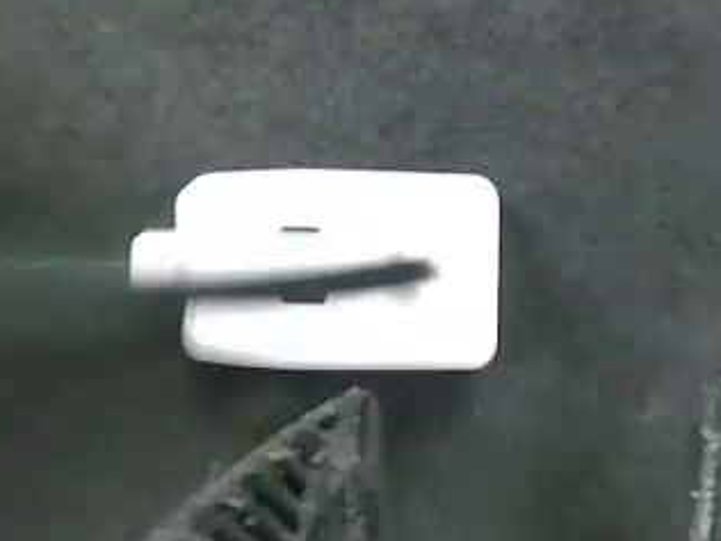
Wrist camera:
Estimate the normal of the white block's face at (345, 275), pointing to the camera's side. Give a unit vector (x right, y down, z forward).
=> x=-0.02, y=0.03, z=-1.00
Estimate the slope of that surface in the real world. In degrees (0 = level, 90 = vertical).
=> 3°
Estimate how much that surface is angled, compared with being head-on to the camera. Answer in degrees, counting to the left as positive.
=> 2
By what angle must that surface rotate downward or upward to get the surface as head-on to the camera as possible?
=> Turn it upward by 2°
